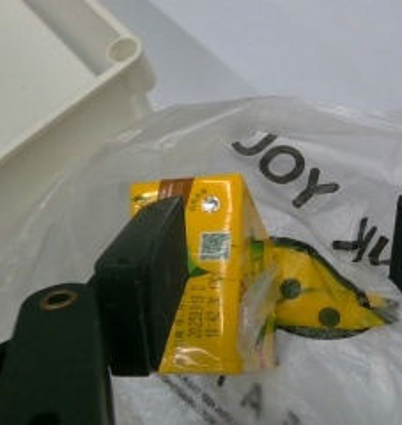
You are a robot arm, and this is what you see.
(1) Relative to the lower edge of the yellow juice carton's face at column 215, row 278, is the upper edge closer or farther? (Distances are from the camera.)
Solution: farther
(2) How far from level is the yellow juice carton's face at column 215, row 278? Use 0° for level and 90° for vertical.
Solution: 2 degrees
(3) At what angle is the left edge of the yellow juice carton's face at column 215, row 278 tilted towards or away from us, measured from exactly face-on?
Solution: 12 degrees away
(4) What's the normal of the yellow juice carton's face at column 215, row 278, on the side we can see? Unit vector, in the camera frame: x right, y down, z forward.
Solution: x=-0.23, y=-0.35, z=-0.91
